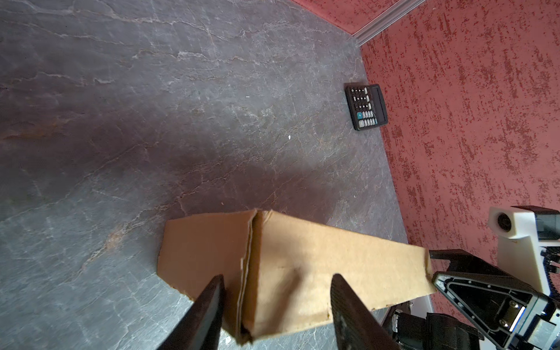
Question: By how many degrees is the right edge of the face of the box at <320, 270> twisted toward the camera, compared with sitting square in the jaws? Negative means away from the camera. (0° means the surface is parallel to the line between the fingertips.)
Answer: -41

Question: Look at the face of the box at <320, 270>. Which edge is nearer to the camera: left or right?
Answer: left

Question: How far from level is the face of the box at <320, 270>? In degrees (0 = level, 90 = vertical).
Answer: 1°

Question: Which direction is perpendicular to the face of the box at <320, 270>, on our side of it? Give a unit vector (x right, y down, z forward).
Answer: [0.67, -0.18, -0.72]

